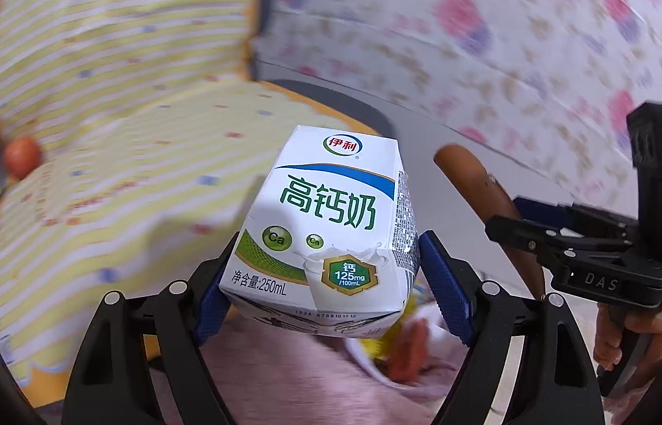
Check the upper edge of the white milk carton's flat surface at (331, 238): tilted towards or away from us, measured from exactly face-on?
Away
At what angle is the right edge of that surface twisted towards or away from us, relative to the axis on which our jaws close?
3° away
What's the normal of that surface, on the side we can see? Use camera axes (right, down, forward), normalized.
x=0.06, y=-0.61, z=-0.79
